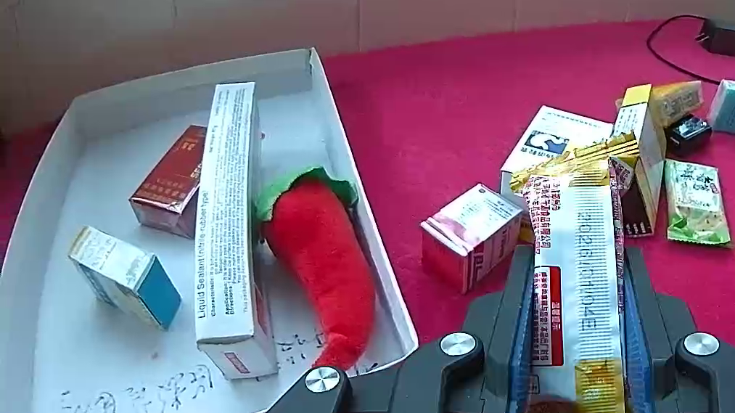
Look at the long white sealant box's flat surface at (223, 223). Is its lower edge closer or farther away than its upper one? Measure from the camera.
Closer
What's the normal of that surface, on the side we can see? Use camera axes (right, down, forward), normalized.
[0.01, -0.65, -0.76]
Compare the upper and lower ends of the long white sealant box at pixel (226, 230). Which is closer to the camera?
The lower end
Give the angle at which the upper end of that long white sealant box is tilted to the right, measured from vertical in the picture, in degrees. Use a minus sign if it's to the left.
-1
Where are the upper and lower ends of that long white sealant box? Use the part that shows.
(237, 79) and (240, 380)
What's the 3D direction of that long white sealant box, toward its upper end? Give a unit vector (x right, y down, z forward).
[-0.19, -0.76, 0.62]
